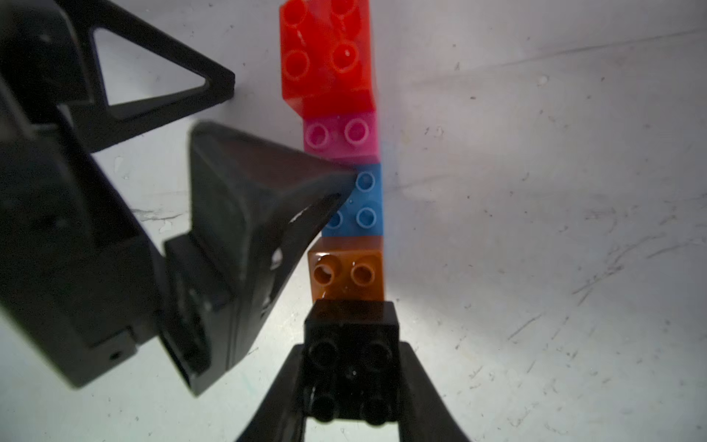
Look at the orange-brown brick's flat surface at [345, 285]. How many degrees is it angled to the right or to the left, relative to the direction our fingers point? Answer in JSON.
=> {"direction": "left", "degrees": 6}
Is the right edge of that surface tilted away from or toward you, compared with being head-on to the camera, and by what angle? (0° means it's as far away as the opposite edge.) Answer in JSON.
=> {"direction": "toward", "degrees": 7}
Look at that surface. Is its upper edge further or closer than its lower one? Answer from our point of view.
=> Closer.
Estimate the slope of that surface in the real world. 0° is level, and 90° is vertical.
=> 8°.
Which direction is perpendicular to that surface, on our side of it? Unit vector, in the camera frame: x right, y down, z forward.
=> (-0.09, 0.16, -0.98)
